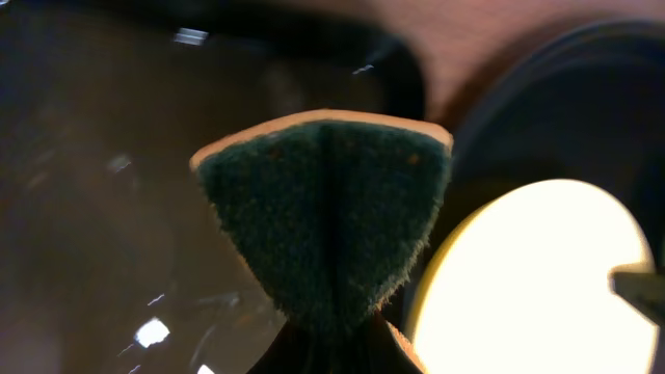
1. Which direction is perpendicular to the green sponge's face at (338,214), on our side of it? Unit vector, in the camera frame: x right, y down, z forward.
x=0.06, y=0.00, z=-1.00
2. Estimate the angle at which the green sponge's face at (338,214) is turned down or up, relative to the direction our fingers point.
Up by 26 degrees.
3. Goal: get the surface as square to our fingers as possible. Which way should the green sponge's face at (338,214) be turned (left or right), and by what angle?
Turn it left by 4 degrees.
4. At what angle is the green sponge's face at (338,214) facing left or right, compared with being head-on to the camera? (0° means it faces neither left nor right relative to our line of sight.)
Right by 5 degrees.
